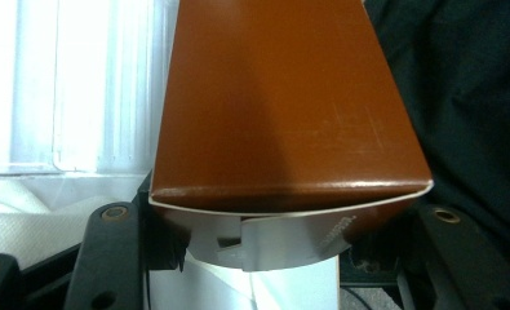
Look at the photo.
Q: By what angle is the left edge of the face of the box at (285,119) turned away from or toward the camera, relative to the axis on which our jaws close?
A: away by 2 degrees
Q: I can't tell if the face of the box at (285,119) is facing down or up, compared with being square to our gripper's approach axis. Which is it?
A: up
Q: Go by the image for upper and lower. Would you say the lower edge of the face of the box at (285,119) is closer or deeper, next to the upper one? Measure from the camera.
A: closer
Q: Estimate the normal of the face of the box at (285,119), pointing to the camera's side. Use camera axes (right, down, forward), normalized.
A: (0.02, -0.46, -0.89)
